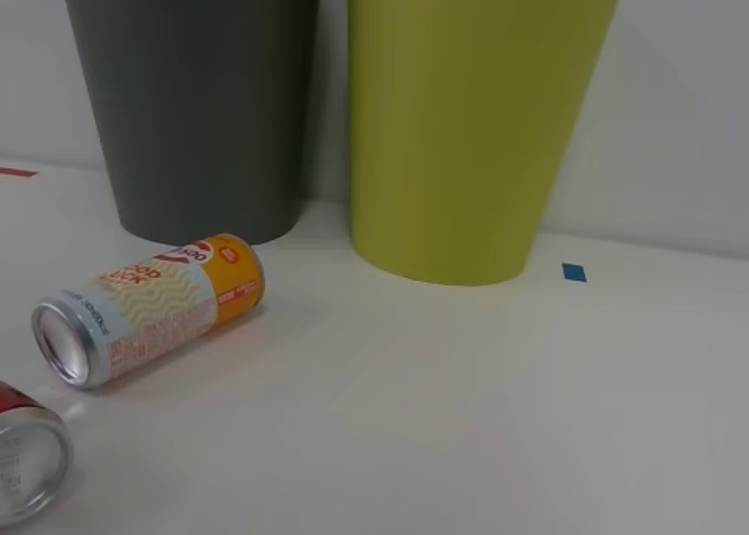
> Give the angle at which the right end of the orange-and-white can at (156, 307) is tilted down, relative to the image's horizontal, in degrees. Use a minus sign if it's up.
-25
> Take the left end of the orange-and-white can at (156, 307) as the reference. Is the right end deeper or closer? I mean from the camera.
deeper
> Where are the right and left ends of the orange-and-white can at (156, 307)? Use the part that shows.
(258, 259) and (47, 359)
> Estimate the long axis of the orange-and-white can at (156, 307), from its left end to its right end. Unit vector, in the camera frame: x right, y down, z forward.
[0.54, -0.31, 0.78]
